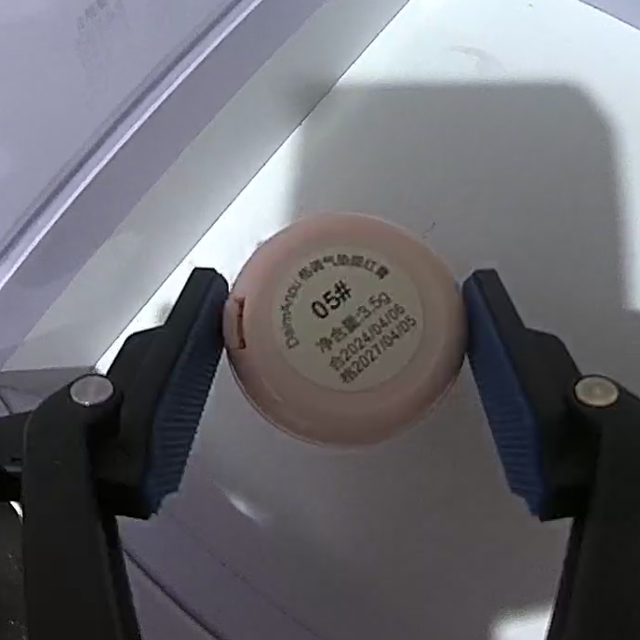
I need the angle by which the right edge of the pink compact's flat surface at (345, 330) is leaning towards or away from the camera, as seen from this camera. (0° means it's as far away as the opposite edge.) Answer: 4 deg away
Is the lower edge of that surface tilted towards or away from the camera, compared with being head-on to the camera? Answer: towards
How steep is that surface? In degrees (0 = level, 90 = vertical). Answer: 13 deg
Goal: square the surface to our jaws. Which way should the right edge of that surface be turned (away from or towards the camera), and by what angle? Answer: turn it 4 deg towards the camera
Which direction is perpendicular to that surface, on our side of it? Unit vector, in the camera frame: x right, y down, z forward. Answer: x=0.03, y=-0.16, z=-0.99
